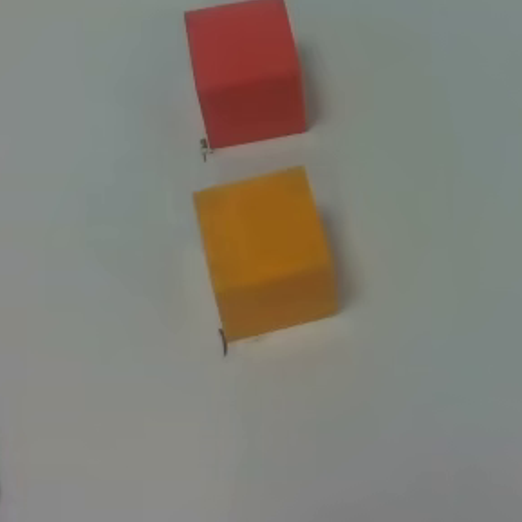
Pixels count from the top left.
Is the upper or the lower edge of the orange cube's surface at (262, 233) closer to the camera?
the lower edge
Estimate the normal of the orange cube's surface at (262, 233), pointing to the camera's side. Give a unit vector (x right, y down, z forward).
[-0.04, -0.49, -0.87]
